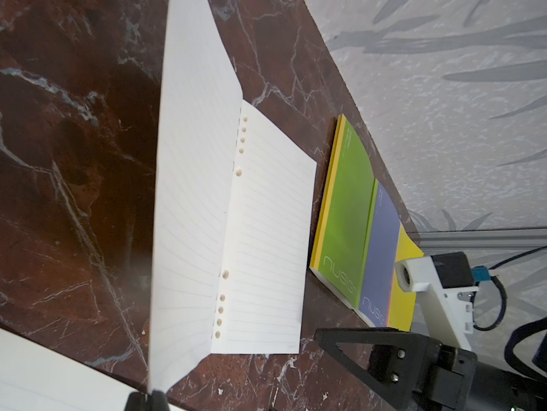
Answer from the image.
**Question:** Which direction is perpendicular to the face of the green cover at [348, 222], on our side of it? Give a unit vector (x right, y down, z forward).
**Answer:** x=0.87, y=-0.09, z=-0.48

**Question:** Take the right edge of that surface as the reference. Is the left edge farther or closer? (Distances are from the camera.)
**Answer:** closer

